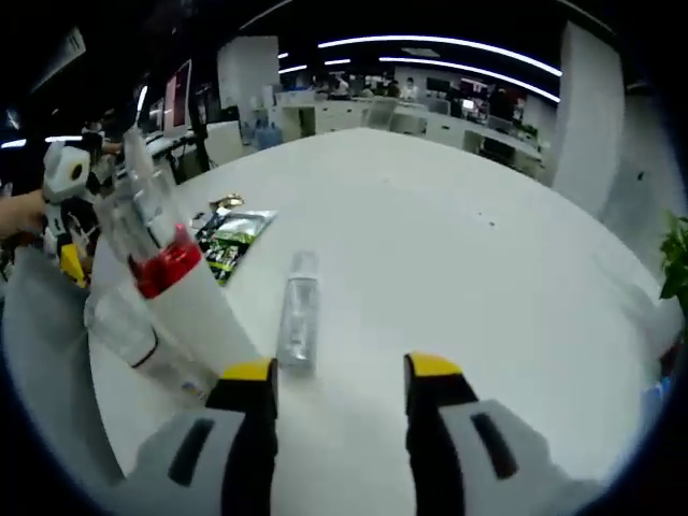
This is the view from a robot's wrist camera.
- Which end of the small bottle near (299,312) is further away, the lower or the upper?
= upper
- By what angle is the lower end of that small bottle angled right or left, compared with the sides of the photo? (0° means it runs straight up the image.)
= 5 degrees left
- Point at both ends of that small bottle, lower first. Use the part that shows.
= (295,373) and (305,251)
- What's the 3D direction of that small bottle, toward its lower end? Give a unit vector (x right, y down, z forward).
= [0.05, 0.67, -0.74]
